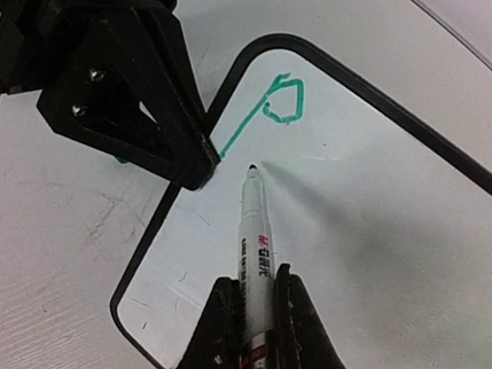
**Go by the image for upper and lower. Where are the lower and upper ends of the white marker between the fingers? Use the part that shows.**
(260, 368) and (253, 165)

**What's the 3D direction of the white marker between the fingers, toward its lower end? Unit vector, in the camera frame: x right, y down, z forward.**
x=0.00, y=0.51, z=-0.86

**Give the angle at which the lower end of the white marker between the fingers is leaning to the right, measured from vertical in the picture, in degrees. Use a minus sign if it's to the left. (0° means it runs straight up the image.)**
2

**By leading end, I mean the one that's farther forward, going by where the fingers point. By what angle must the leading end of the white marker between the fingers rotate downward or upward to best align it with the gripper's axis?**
Turn it 9° upward.

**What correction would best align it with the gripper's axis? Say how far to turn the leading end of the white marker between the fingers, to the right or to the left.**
Turn it 1° to the right.

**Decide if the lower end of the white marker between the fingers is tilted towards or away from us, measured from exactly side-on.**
Towards us.

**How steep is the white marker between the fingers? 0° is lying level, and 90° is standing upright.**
31°.

